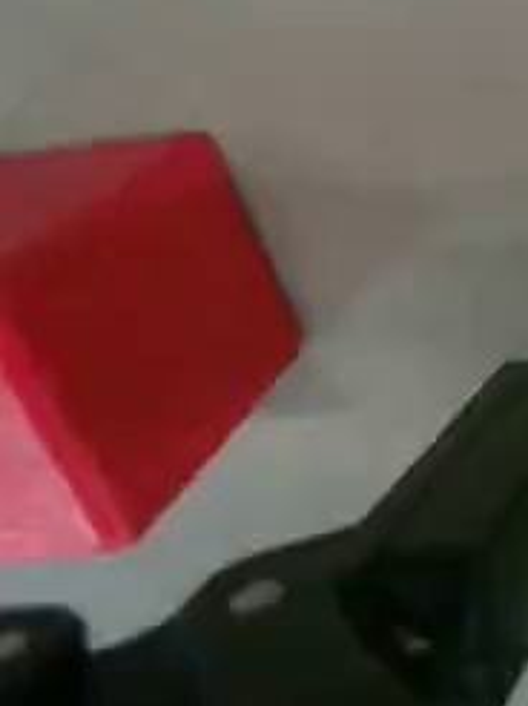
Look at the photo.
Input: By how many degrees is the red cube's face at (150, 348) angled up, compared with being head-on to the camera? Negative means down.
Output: 3
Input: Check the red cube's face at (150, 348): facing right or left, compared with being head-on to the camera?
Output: Right.
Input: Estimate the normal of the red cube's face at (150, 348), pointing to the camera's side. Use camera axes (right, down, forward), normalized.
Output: (0.79, -0.04, -0.61)
